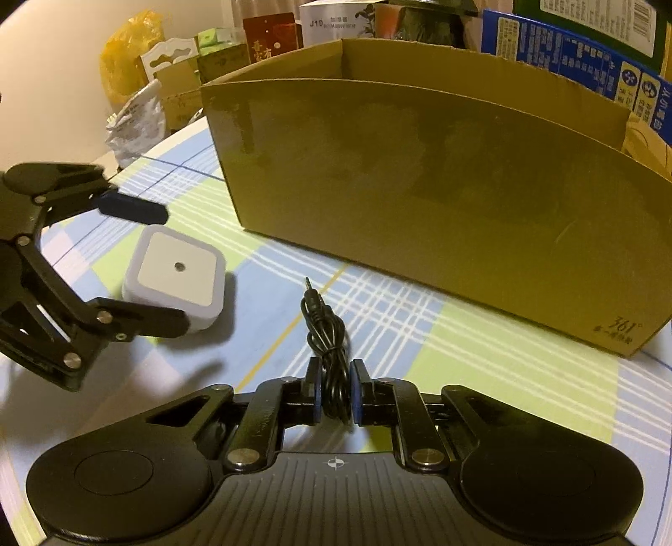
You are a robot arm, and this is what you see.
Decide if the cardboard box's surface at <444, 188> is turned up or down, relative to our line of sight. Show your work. Normal (right, down, forward): x=-0.44, y=0.69, z=-0.57
Result: down
